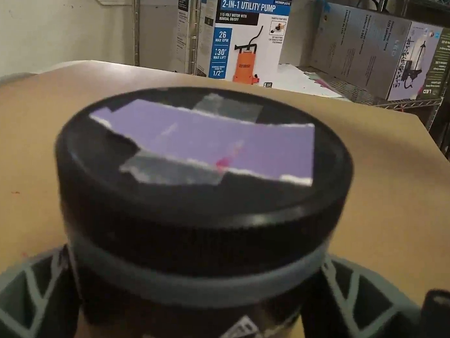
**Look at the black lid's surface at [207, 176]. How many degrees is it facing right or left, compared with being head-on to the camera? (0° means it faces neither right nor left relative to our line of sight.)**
10 degrees right

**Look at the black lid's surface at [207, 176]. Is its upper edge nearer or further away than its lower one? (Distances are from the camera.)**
Further away

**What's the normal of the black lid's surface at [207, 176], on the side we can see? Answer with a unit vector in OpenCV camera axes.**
x=0.14, y=-0.80, z=-0.58

